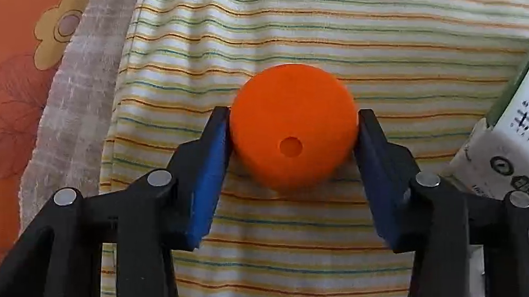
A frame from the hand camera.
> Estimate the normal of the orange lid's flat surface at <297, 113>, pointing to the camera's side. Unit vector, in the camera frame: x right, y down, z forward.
x=-0.07, y=-0.18, z=-0.98
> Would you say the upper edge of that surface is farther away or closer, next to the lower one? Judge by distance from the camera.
farther away
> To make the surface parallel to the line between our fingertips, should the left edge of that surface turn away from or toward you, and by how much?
0°
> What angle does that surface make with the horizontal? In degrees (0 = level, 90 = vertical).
5°
